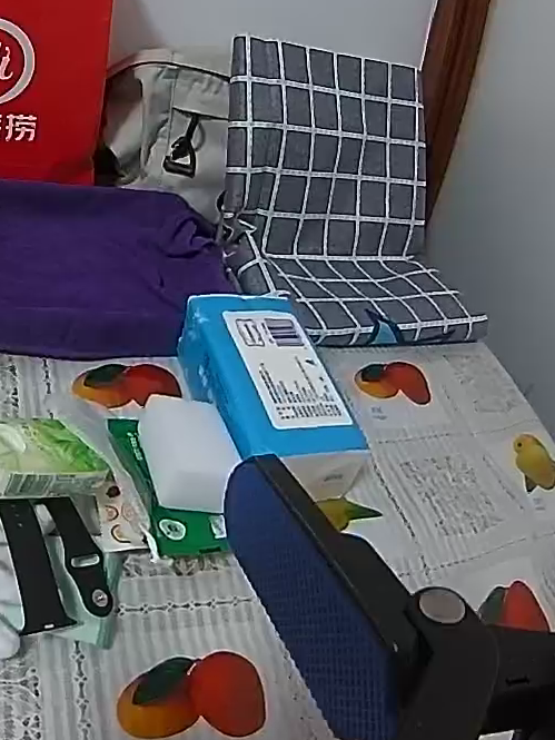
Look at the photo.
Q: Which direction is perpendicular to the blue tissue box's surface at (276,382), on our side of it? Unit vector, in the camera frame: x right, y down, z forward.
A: [0.33, -0.72, -0.61]
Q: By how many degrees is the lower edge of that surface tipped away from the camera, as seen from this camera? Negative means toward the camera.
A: -49
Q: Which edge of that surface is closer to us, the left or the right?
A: The left edge
